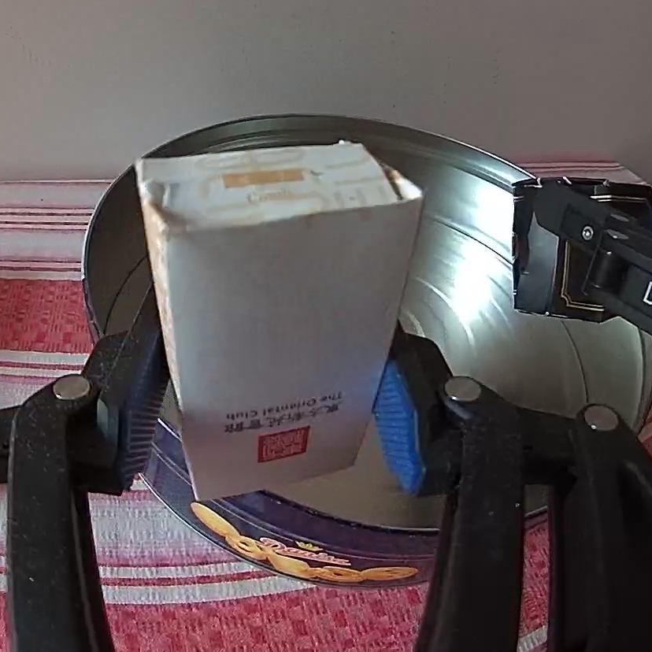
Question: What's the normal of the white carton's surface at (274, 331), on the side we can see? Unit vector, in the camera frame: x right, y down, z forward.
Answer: [0.34, 0.65, -0.68]

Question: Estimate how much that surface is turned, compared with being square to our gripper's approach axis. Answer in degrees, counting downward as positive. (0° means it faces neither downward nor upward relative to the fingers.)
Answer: 8

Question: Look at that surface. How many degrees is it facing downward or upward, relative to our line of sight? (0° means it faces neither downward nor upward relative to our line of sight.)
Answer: Down by 43°

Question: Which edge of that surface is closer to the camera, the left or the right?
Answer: Left

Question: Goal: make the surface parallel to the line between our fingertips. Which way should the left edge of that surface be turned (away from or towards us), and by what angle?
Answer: Turn it away from us by 13°

